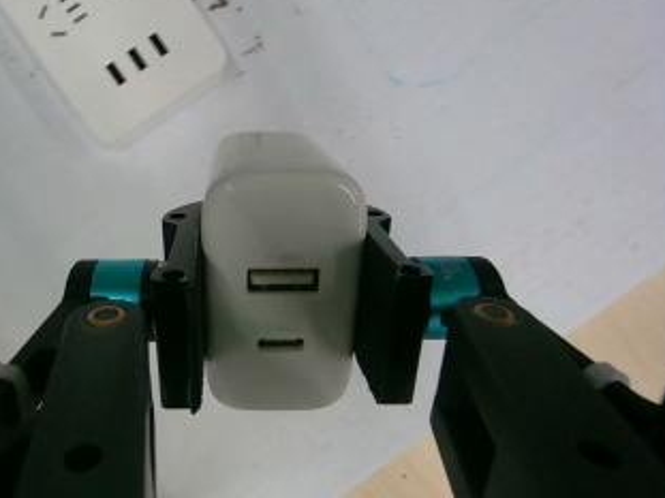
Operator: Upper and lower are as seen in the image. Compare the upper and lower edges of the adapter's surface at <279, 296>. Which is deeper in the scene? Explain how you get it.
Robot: Normal (right, down, forward): x=0.22, y=0.32, z=-0.92
Result: The lower edge.
